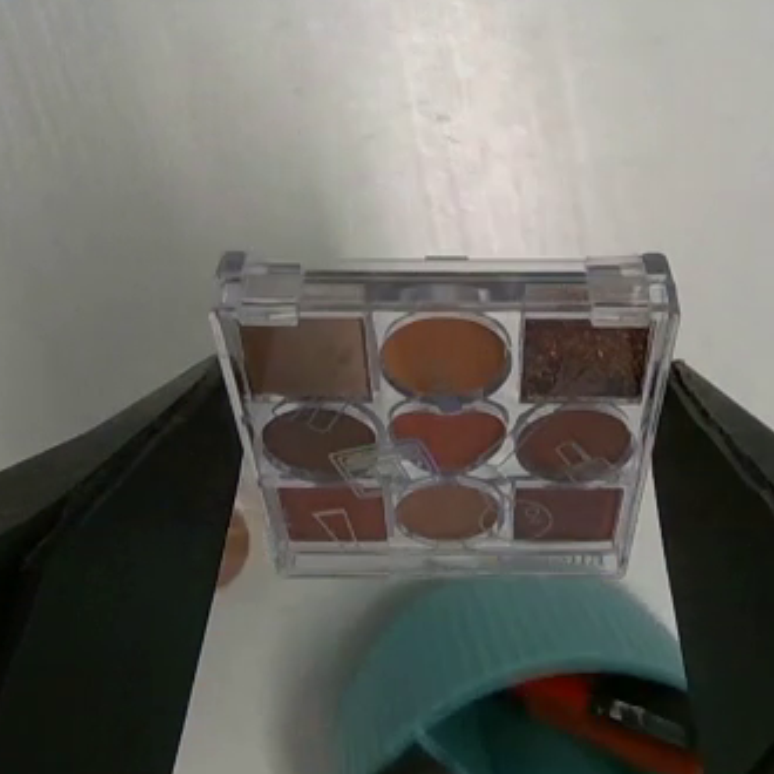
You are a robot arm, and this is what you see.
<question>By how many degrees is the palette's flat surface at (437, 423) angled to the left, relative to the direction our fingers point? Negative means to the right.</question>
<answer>-1</answer>
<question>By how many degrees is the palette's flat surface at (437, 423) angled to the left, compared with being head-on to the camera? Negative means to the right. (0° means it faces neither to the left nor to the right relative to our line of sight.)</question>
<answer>3</answer>
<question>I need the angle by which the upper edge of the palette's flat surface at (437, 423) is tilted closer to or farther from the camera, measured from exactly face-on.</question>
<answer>47 deg closer to the camera</answer>
